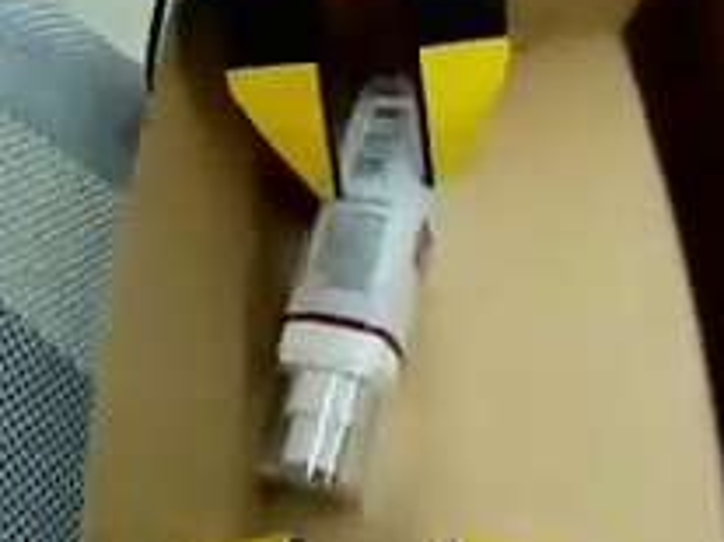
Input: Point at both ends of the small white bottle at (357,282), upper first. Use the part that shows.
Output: (406,71) and (307,492)
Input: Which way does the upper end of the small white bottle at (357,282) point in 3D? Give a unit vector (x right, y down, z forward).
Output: [0.21, -0.92, 0.33]
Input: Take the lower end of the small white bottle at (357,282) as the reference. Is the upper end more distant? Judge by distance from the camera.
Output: Yes
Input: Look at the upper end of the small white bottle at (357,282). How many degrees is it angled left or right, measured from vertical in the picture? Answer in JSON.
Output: {"direction": "right", "degrees": 13}
